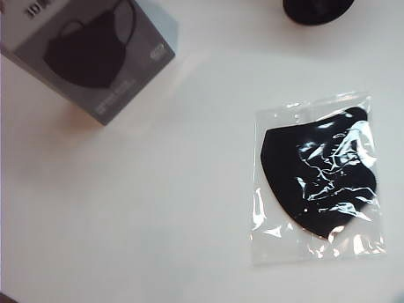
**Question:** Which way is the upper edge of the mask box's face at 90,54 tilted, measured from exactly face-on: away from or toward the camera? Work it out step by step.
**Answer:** Normal (right, down, forward): x=0.62, y=0.55, z=-0.56
Result: Toward.

